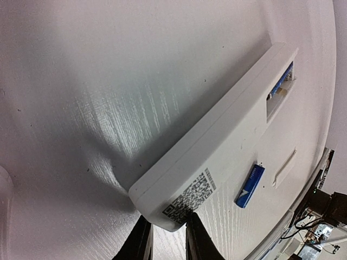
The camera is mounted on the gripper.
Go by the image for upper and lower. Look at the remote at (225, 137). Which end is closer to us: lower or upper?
The lower end

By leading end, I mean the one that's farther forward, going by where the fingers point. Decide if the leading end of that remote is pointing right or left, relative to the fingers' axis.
Right

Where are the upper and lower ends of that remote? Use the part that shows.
(294, 46) and (147, 220)

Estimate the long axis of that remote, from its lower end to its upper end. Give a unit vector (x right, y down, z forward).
x=0.69, y=-0.68, z=0.25

